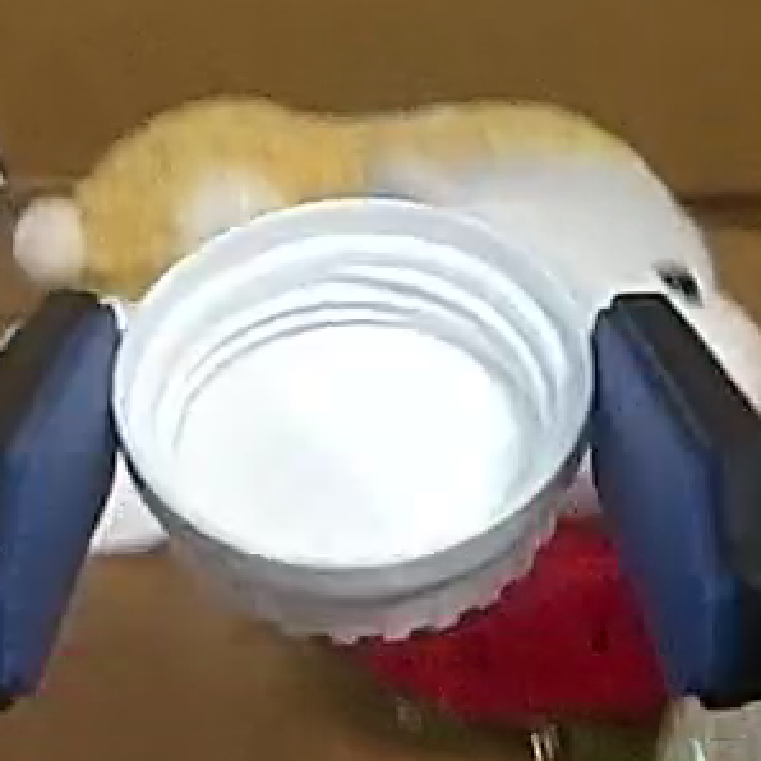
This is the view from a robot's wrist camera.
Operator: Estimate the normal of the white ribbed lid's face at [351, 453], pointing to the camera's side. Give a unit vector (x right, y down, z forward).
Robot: [-0.06, -0.49, -0.87]
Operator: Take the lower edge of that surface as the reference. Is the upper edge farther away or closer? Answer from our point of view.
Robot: farther away
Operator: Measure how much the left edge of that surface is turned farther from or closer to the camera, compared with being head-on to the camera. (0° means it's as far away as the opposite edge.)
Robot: farther by 5°
